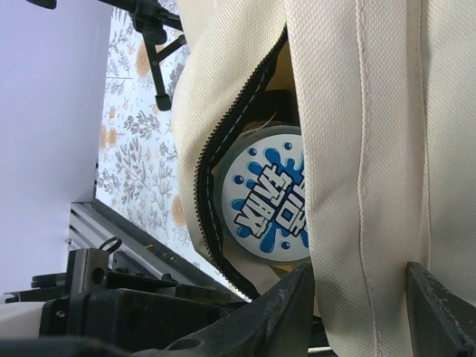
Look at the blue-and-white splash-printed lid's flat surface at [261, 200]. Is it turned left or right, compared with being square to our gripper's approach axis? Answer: right
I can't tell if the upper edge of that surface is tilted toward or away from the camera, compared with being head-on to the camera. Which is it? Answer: toward
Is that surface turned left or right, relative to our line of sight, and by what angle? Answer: 3° left
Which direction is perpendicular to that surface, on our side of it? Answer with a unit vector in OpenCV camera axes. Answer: x=-0.10, y=0.11, z=-0.99
